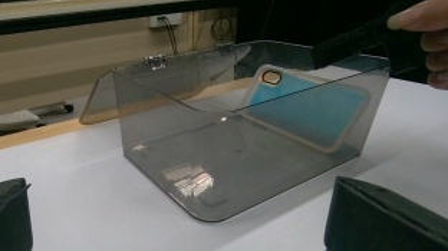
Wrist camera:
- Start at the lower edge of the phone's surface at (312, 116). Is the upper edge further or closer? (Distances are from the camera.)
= Closer.
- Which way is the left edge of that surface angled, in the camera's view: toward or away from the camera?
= Toward.
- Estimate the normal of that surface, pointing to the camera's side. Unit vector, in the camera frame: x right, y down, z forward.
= (0.67, 0.34, -0.66)
